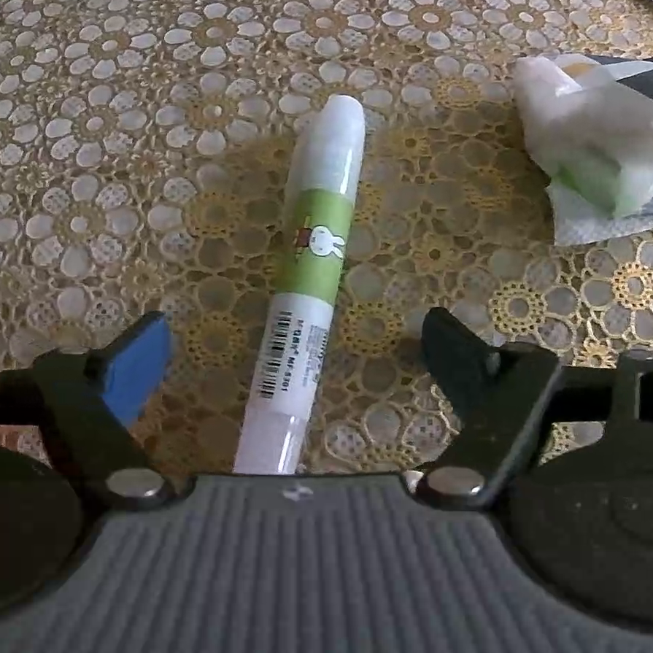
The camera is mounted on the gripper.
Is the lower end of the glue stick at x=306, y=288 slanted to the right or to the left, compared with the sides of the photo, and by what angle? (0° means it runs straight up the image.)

To the left by 11 deg

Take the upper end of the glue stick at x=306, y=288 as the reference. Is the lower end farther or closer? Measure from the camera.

Closer

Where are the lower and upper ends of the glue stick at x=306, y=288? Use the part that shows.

x=269, y=480 and x=340, y=94

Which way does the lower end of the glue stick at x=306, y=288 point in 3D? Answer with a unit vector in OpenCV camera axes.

x=-0.16, y=0.95, z=-0.28

